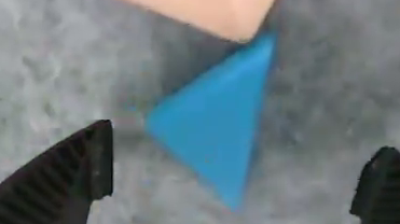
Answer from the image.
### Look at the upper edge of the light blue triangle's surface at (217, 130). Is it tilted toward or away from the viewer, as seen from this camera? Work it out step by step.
Normal (right, down, forward): [0.07, 0.56, -0.82]
Result: toward

